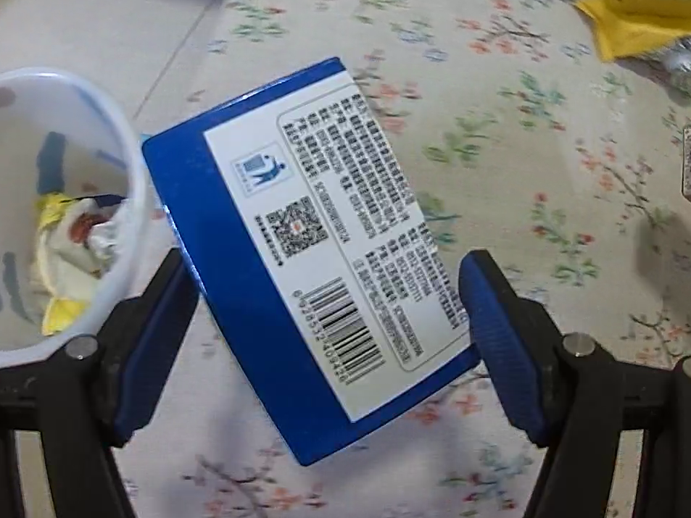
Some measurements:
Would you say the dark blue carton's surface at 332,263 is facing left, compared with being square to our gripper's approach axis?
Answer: No.
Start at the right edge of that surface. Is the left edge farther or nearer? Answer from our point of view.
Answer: Nearer.
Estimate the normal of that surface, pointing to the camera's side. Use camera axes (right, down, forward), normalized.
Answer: x=0.22, y=0.02, z=-0.98
